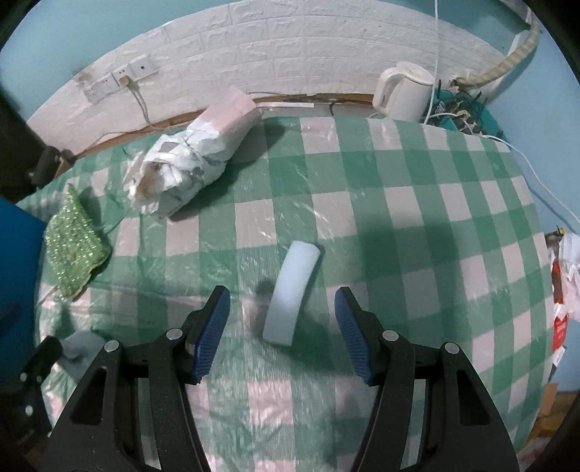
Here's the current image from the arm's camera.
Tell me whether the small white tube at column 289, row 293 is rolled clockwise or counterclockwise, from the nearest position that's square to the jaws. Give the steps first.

Ends: upper column 303, row 242; lower column 274, row 343
Axis, lower to upper (right, down, forward): [0.27, -0.94, 0.21]
Fingers: [-0.04, -0.26, 0.96]
Result: clockwise

